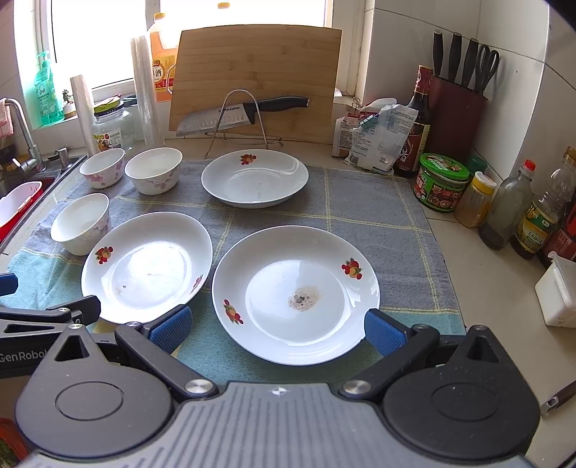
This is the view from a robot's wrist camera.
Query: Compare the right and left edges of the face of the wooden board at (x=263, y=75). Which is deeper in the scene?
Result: the left edge
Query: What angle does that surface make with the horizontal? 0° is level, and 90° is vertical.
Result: 68 deg
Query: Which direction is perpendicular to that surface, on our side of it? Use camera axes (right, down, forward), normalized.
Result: x=-0.15, y=0.34, z=-0.93
